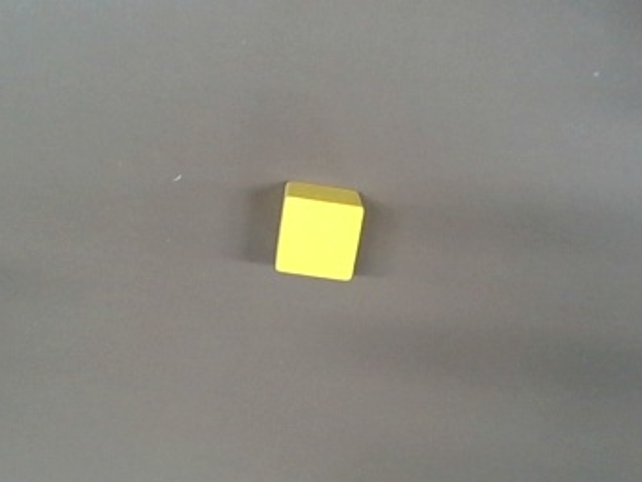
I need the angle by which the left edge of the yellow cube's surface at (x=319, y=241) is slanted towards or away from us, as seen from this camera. towards us by 1°
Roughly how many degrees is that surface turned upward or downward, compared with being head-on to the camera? downward by 15°
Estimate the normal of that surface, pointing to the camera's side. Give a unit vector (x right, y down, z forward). (0.01, 0.26, -0.97)
